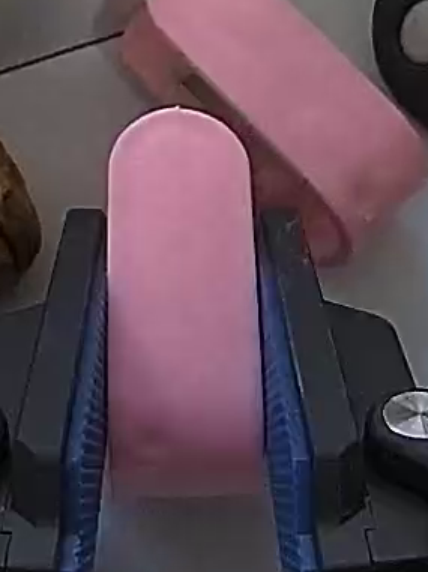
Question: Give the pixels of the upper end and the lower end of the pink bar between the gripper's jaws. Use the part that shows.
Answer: x=172, y=107 and x=195, y=497

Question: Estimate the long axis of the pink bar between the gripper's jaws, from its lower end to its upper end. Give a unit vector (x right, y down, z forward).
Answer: (-0.07, -0.98, 0.18)

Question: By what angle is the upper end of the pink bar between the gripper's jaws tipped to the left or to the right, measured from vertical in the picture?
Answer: 4° left

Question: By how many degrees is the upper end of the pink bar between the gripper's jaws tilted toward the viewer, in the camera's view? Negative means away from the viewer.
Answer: -10

